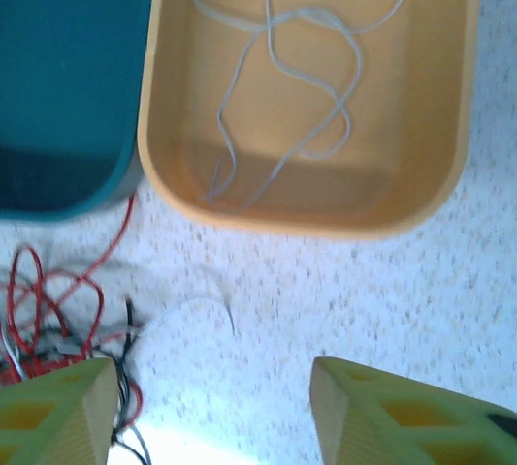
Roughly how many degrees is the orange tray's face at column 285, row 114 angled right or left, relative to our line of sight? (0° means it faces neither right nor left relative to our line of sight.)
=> 5° right.
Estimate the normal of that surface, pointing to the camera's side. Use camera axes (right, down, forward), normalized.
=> x=0.03, y=-0.06, z=-1.00
